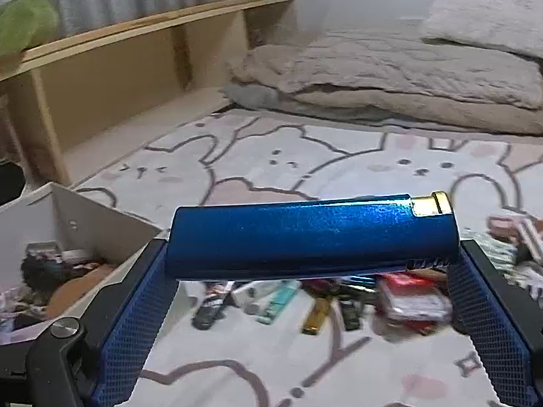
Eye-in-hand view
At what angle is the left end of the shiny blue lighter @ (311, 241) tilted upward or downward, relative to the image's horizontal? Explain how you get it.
Ends: left (164, 247); right (457, 225)
Result: down by 4°
